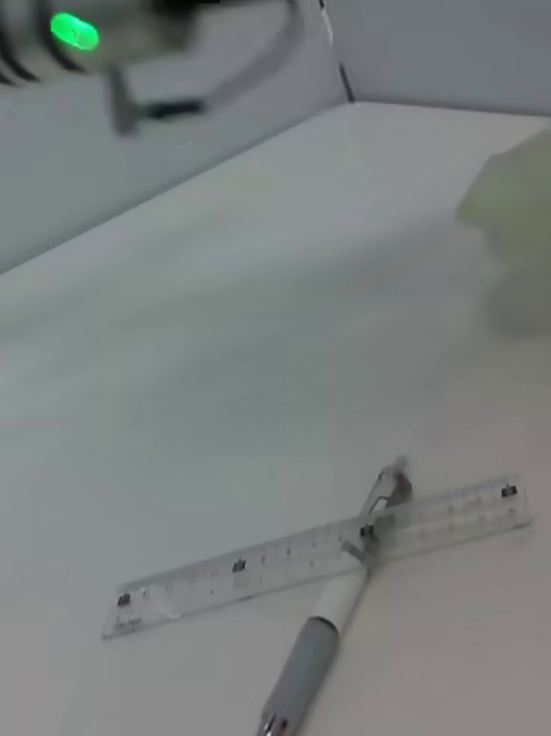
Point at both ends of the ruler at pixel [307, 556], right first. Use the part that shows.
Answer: [527, 495] and [98, 615]
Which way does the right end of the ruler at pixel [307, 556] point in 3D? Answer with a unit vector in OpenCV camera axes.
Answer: [0.95, -0.31, -0.08]
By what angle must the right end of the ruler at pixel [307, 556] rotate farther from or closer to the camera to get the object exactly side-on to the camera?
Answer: turn it farther from the camera by 6 degrees
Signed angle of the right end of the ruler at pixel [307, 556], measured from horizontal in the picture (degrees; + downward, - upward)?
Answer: -16
